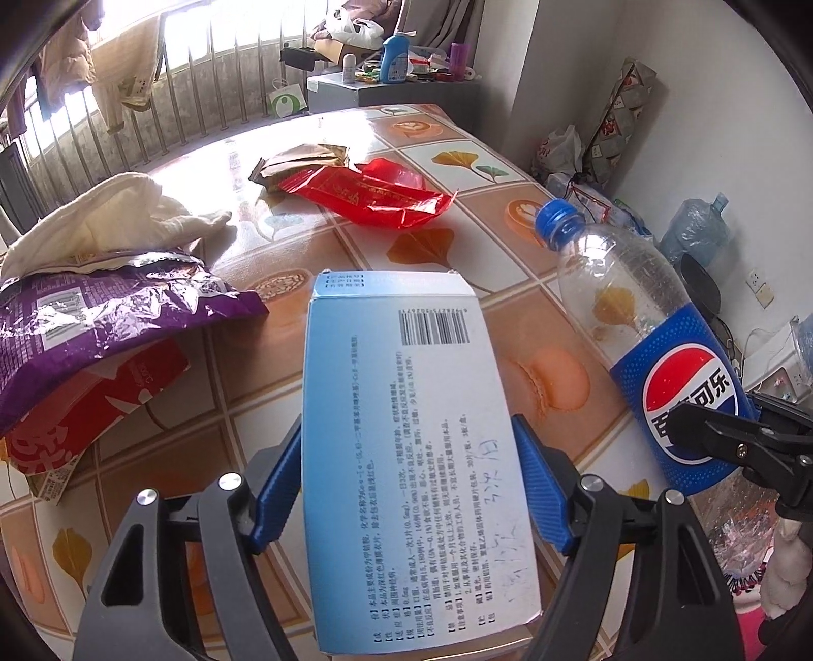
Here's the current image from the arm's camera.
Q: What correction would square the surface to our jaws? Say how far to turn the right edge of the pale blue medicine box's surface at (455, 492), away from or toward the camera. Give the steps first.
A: Normal (right, down, forward): [0.01, -0.51, -0.86]
Line between the fingertips: [1.00, 0.01, 0.01]
Result: 0 degrees.
